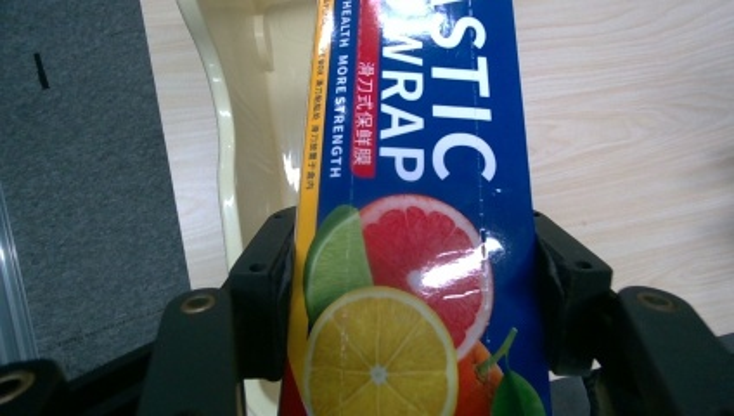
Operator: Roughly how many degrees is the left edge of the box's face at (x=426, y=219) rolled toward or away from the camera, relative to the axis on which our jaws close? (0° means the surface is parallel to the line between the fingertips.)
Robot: toward the camera by 3 deg
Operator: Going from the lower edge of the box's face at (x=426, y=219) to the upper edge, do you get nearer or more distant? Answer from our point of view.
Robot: more distant
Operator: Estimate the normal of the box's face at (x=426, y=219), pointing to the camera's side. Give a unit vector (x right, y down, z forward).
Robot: x=0.05, y=-0.28, z=-0.96
